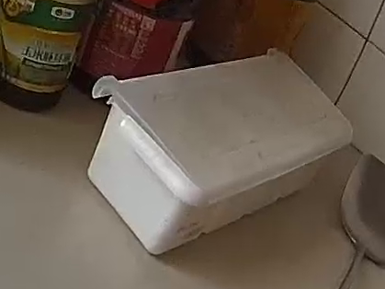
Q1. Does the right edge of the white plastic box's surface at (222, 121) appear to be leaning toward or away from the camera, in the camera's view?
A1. away

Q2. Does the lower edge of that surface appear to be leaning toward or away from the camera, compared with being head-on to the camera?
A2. toward

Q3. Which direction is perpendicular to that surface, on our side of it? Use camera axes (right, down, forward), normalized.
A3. x=0.45, y=-0.72, z=-0.53

